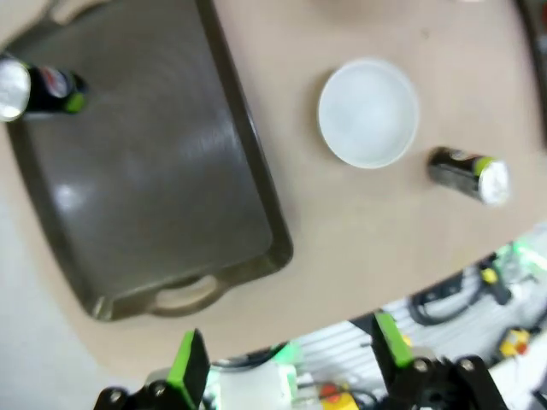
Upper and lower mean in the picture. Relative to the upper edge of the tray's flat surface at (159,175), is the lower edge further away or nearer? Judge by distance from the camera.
further away
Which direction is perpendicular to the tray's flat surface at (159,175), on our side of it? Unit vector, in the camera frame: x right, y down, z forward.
[0.13, 0.26, -0.96]
